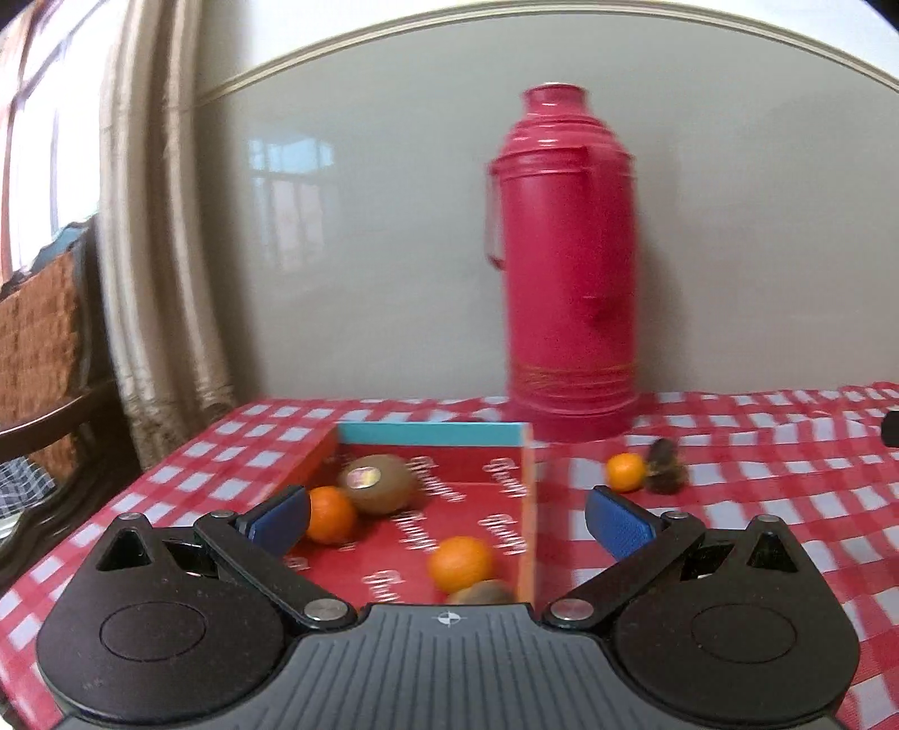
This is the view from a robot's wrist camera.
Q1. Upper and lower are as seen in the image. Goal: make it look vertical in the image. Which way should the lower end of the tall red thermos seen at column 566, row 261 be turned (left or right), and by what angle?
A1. turn it left by 2°

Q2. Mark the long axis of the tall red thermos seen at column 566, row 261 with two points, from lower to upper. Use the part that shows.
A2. column 564, row 441 and column 553, row 83

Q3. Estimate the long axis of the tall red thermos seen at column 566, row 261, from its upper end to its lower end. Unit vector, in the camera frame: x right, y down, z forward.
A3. [0.07, 0.95, 0.30]

